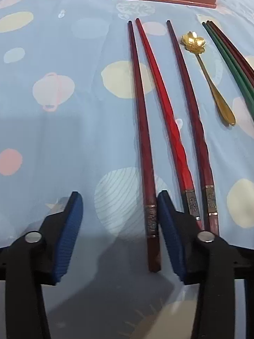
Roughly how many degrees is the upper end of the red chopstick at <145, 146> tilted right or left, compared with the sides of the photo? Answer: Left by 6 deg
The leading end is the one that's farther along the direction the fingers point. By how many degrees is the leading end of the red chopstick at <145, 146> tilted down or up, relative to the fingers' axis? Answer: Up by 46 deg
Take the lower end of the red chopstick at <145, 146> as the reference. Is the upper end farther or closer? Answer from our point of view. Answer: Farther
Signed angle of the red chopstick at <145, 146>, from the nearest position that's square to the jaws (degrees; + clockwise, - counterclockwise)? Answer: -2
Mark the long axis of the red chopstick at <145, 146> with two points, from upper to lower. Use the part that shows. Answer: <129, 21> and <154, 272>
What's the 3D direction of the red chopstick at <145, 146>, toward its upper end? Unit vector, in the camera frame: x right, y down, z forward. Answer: x=-0.05, y=-0.93, z=0.36
